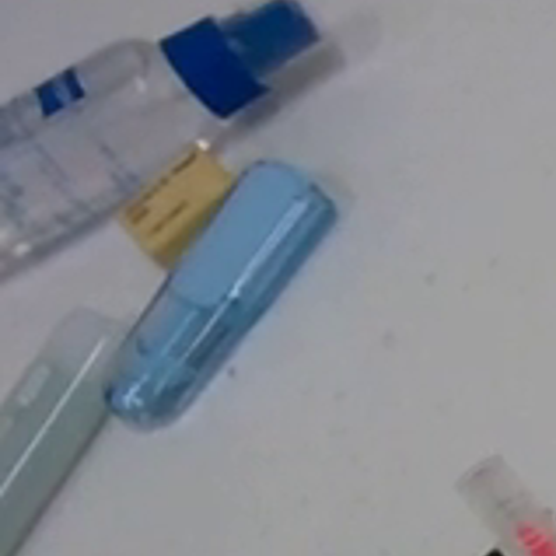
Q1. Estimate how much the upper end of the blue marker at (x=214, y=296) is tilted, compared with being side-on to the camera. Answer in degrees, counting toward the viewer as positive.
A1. -4

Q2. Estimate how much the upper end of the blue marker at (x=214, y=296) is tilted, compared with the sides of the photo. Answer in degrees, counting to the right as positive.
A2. 37

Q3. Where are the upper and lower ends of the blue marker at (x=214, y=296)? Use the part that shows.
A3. (x=305, y=175) and (x=123, y=419)

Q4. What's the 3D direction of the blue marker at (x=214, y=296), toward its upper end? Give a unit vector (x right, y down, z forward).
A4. x=0.58, y=-0.81, z=0.11

